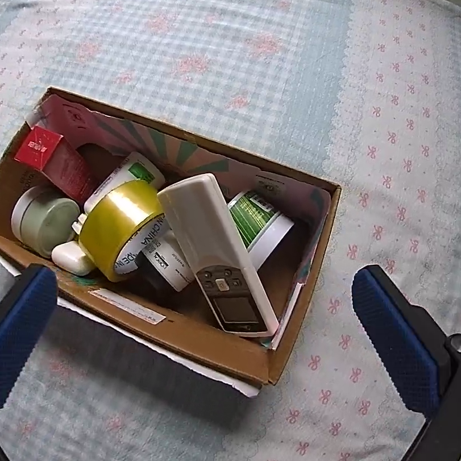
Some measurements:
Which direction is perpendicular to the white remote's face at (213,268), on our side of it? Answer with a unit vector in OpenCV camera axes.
x=-0.46, y=0.46, z=-0.76

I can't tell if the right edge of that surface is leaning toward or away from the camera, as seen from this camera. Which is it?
Toward the camera

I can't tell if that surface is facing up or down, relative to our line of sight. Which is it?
Down

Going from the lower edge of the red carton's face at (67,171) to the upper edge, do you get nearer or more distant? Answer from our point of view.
Nearer

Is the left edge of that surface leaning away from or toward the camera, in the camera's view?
Toward the camera

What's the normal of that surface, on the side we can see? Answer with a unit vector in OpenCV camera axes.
x=0.93, y=0.34, z=-0.15

